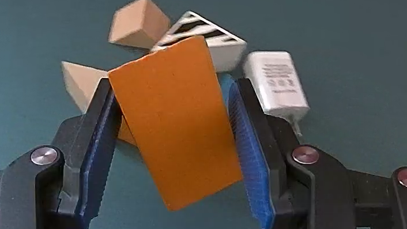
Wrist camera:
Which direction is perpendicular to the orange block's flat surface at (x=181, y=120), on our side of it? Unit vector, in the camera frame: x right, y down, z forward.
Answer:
[0.31, 0.41, -0.86]
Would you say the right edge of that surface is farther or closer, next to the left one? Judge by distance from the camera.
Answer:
farther
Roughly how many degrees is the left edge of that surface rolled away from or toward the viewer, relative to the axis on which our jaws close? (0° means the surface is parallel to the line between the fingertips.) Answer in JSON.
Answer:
{"direction": "toward", "degrees": 14}
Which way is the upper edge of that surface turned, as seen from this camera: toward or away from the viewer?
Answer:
toward
